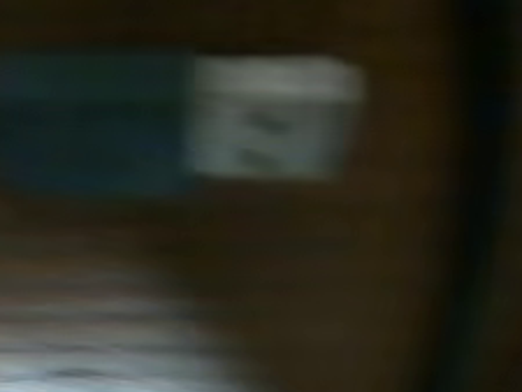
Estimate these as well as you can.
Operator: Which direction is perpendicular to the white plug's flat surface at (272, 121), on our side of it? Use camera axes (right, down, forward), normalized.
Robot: (0.07, 0.14, -0.99)
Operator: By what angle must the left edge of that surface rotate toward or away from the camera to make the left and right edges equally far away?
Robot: Turn it away from the camera by 4 degrees.
